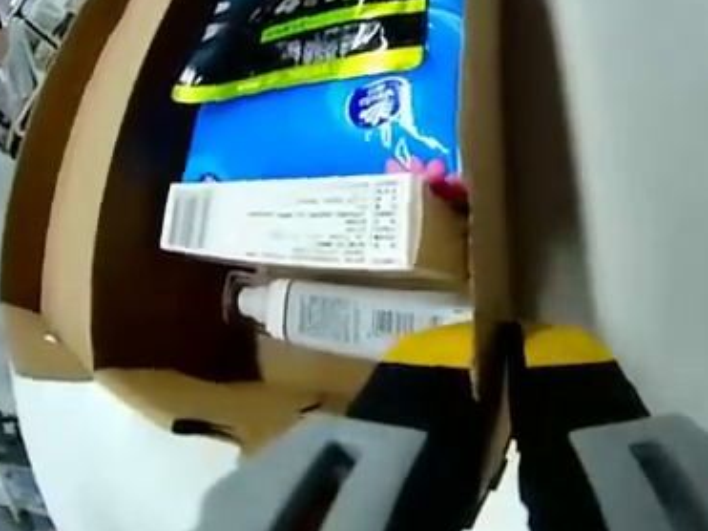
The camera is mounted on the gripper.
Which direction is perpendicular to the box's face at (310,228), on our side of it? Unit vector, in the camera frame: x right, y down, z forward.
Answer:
(-0.47, -0.13, -0.87)
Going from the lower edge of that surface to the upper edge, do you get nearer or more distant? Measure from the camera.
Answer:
More distant.
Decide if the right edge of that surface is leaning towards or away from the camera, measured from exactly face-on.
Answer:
Towards.
